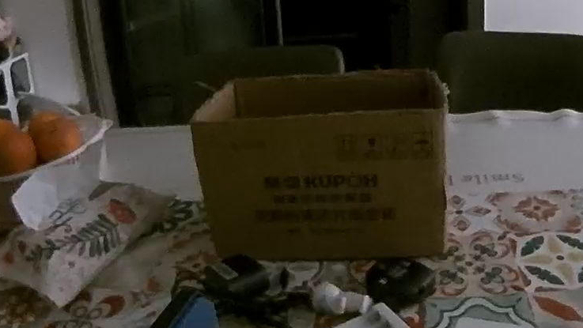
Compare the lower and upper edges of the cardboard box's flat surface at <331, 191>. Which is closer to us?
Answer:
Upper
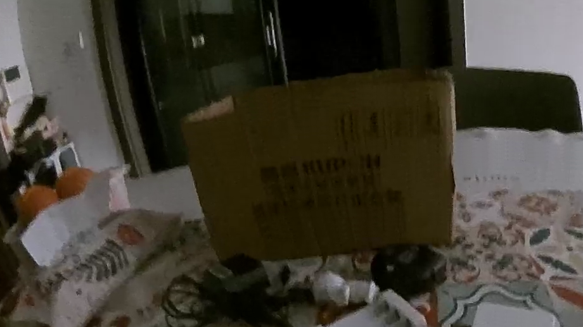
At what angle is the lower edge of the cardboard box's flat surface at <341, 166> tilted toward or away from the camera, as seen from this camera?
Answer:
20° away
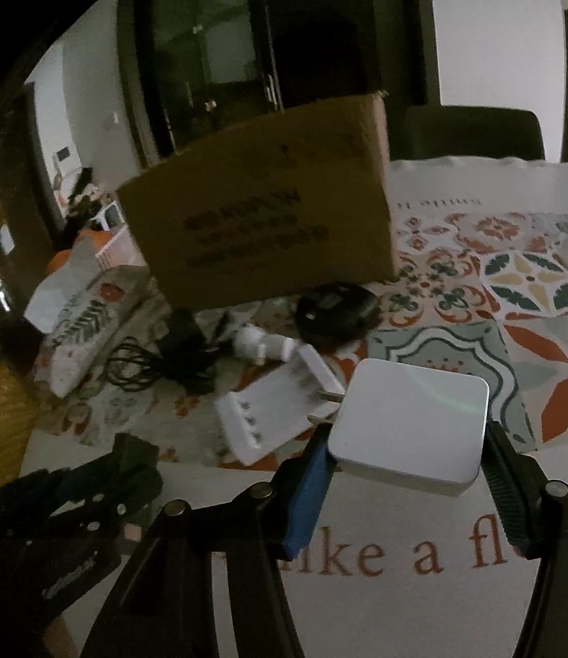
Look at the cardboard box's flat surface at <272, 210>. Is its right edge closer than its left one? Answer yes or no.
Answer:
Yes
